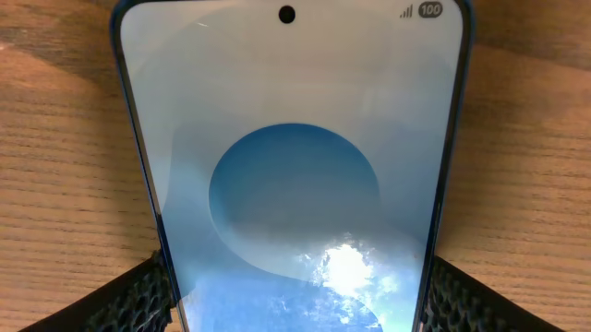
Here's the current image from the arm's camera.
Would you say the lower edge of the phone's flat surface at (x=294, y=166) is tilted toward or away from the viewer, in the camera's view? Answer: away from the viewer
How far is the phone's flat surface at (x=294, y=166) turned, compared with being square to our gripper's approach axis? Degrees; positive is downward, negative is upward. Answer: -3
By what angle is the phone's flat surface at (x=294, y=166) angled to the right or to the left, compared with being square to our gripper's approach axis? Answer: to the left by 1°
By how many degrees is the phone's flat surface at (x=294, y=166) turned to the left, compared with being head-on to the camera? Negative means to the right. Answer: 2
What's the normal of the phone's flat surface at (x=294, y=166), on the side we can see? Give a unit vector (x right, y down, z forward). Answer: x=-0.02, y=0.39, z=-0.92
